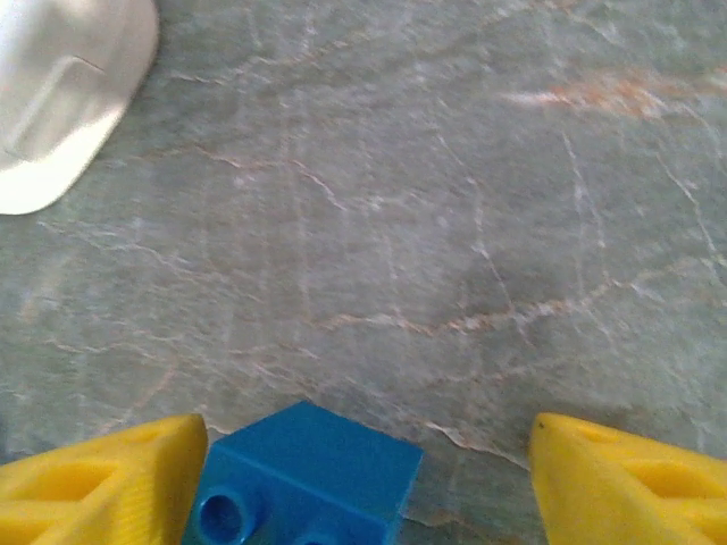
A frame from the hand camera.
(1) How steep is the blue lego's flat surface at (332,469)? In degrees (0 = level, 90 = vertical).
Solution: 87 degrees
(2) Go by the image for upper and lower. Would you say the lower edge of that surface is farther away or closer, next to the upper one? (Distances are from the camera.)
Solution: closer
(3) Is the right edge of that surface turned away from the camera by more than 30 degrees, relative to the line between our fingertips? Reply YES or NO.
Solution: NO
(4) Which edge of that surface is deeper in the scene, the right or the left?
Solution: the right edge
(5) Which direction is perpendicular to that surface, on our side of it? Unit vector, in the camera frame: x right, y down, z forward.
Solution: [0.31, -0.95, -0.04]
